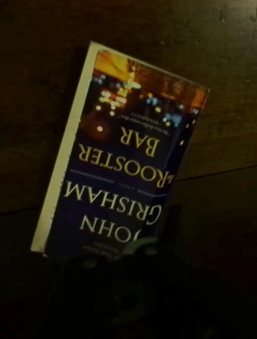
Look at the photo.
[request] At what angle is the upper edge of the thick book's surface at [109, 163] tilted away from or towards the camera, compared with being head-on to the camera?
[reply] 17° towards
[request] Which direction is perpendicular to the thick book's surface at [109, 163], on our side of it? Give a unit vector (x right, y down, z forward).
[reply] x=-0.09, y=0.31, z=-0.95
